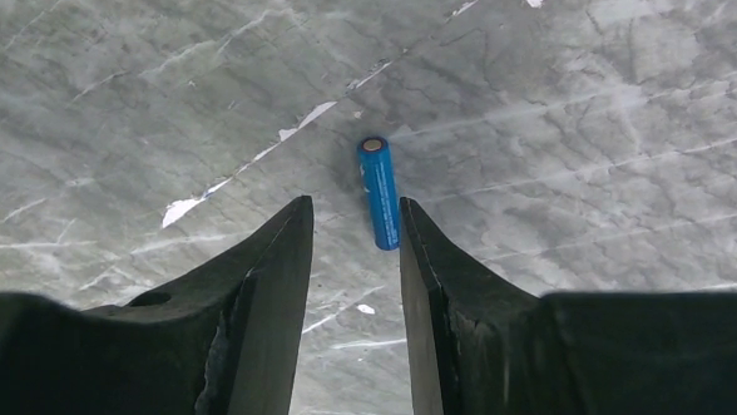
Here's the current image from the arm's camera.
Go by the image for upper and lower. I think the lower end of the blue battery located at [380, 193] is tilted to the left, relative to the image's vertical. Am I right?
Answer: No.
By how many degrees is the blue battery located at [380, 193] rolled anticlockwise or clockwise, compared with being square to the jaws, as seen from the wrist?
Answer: 8 degrees anticlockwise.
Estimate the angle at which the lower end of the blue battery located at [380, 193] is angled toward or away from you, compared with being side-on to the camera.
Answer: 39 degrees away.
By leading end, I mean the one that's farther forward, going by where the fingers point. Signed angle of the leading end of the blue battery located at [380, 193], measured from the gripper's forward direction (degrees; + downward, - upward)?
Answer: -74
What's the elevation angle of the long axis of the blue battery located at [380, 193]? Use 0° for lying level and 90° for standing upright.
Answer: 1 degree.
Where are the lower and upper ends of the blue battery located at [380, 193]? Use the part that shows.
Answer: [390, 249] and [371, 137]
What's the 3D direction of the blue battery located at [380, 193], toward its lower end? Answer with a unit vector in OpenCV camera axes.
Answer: (0.14, 0.75, 0.65)
